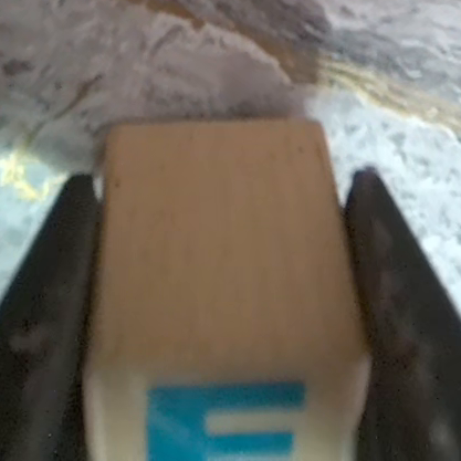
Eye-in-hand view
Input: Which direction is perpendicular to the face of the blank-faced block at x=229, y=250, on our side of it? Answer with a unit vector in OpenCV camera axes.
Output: (0.04, -0.63, -0.78)
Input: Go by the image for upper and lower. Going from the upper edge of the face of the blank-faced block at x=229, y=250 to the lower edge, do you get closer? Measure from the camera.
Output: yes
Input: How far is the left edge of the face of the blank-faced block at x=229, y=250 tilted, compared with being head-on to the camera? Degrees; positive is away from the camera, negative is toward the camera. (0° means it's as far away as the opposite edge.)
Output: -3
